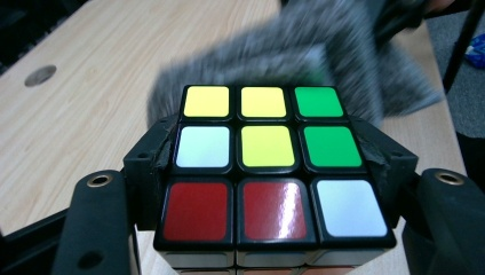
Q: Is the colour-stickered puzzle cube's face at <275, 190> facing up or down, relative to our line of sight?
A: Up.
